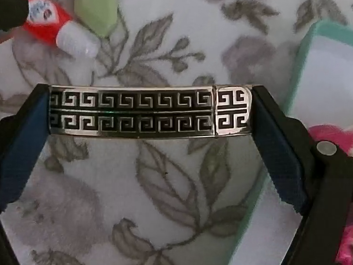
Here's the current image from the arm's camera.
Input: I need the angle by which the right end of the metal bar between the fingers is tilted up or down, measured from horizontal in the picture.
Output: up by 1 deg
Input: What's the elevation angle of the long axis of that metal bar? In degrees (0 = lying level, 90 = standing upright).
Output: 6 deg
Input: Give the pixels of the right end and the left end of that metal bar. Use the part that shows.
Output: (252,108) and (48,112)
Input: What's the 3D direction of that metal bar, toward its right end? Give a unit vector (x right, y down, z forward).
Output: x=1.00, y=-0.04, z=0.08
